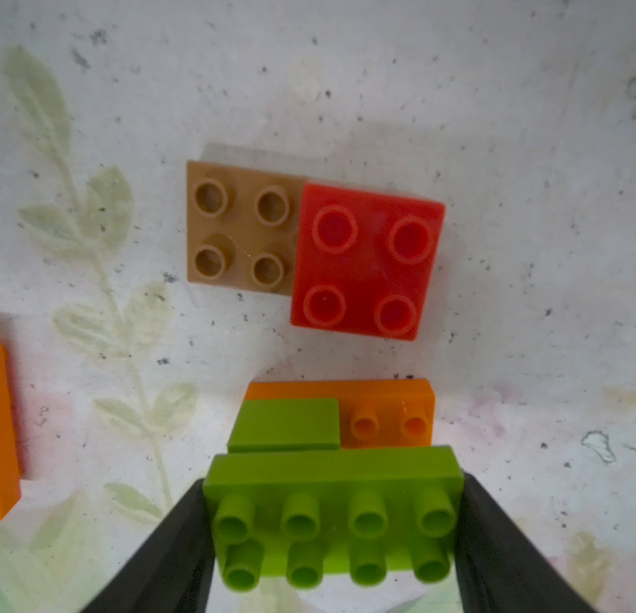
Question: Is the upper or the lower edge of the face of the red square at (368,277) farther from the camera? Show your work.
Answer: Normal (right, down, forward): (0.05, 0.32, -0.94)
Result: Lower.

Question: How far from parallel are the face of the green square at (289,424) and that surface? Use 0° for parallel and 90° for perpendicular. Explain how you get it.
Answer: Normal (right, down, forward): (-0.02, -0.93, -0.36)
Other normal: (0.05, 0.32, -0.94)
Result: 88°.

